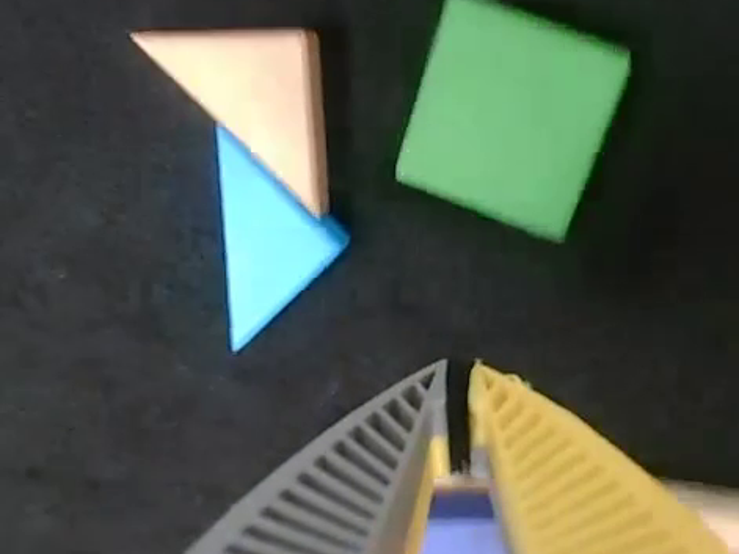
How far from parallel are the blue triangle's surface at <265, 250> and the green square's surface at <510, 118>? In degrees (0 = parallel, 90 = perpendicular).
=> 2°.
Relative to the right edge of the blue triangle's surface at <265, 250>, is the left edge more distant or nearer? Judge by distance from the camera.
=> More distant.
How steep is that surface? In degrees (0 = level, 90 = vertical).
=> 1°.
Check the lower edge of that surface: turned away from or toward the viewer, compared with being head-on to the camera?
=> Away.
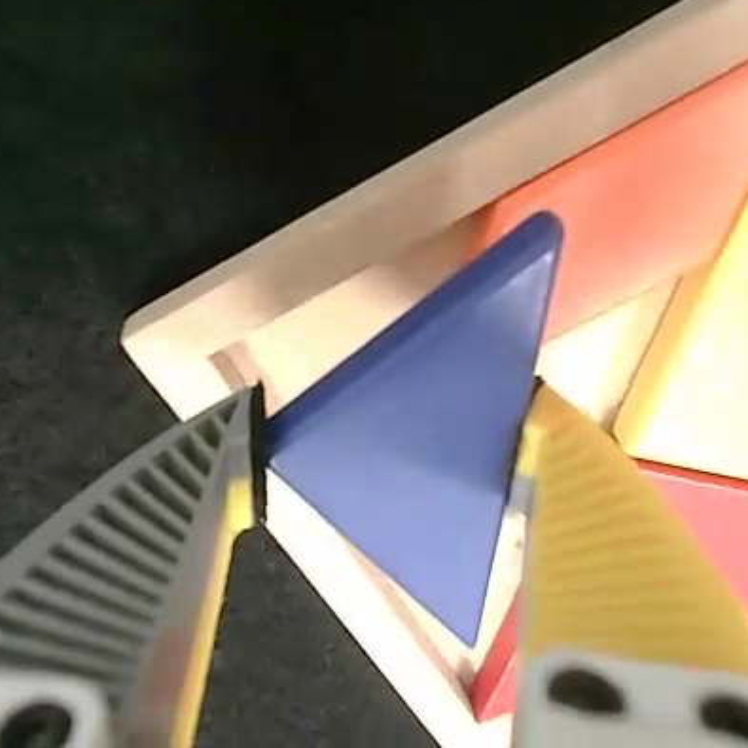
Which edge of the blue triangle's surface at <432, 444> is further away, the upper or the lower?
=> Lower.
